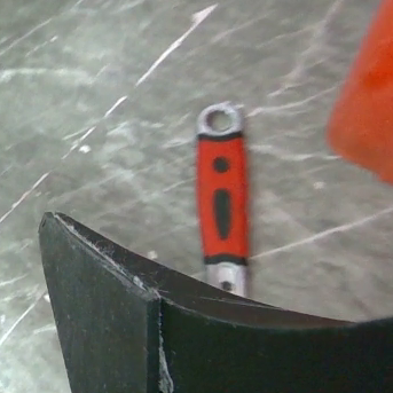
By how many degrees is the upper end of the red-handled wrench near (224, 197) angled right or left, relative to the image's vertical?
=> 3 deg left
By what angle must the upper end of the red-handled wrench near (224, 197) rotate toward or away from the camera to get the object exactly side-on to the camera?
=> Turn it 16 deg toward the camera
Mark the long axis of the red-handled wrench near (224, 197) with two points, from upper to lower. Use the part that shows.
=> (218, 103) and (229, 294)
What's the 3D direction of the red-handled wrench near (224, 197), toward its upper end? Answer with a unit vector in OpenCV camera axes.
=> (-0.02, -0.96, 0.26)
